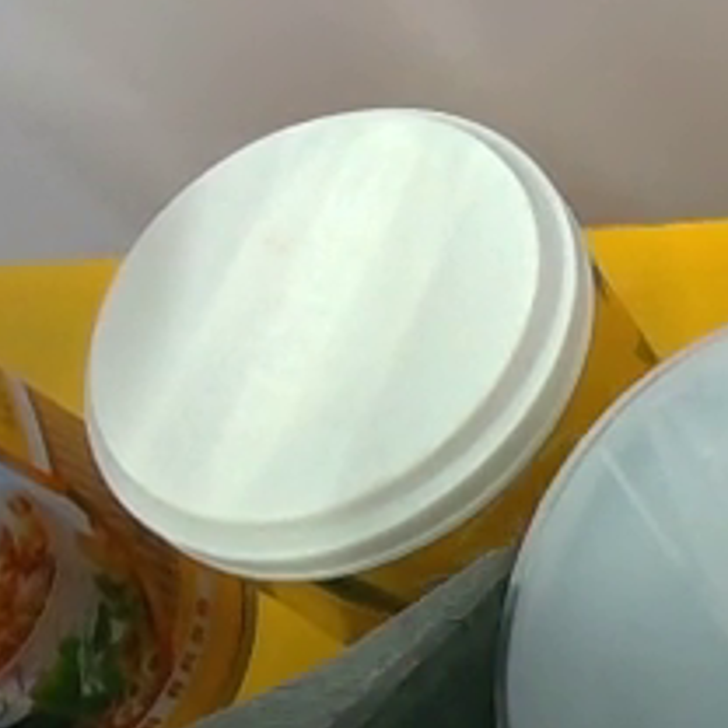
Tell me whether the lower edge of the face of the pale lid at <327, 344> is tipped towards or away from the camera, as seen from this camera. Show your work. Normal (right, down, forward): [-0.45, -0.46, -0.77]
Result: towards
